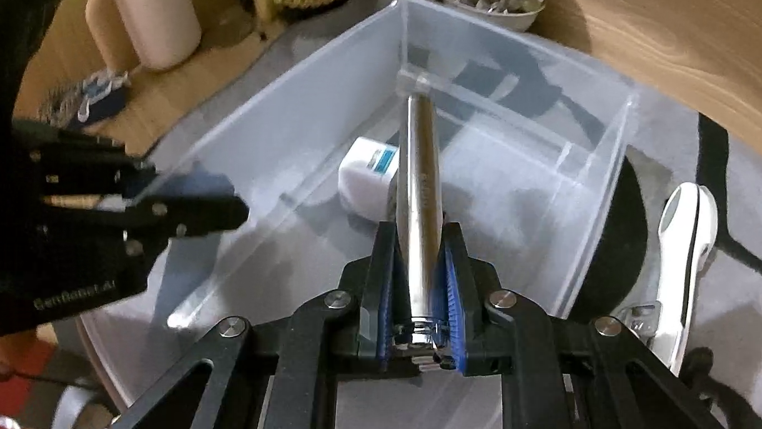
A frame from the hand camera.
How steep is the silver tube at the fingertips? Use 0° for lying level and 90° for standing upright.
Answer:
3 degrees
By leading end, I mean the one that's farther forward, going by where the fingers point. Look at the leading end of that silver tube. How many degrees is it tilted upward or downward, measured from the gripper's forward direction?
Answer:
Upward by 33 degrees
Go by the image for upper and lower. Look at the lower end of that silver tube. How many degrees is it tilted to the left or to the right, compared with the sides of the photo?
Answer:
To the right by 1 degree
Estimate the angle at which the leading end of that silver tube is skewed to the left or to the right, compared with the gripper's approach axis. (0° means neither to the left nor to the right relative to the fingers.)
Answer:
To the left by 1 degree
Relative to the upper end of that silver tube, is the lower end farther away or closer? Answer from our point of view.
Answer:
Closer
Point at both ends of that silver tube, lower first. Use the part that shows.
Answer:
<423, 345> and <417, 94>
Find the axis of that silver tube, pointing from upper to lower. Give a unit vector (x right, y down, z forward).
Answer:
x=-0.05, y=0.85, z=-0.52
